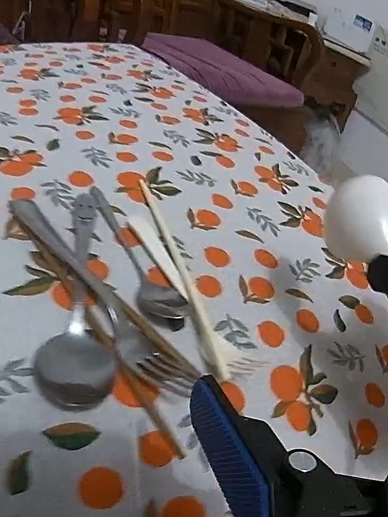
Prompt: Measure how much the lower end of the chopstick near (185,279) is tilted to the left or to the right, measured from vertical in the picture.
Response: 23° right

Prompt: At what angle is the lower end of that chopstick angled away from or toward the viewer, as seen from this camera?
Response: 38° toward

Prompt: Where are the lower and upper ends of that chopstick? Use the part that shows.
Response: (225,381) and (141,179)

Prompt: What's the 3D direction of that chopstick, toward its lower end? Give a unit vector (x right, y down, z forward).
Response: (0.34, 0.72, -0.60)

